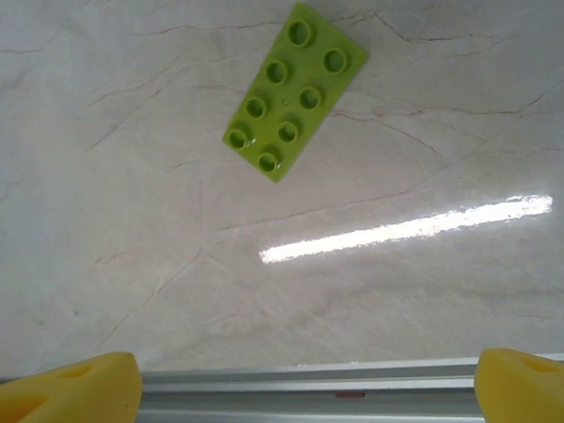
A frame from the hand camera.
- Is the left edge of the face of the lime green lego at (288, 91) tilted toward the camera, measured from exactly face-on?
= No
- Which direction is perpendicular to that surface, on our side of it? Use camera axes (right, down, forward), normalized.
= (-0.38, 0.36, -0.85)
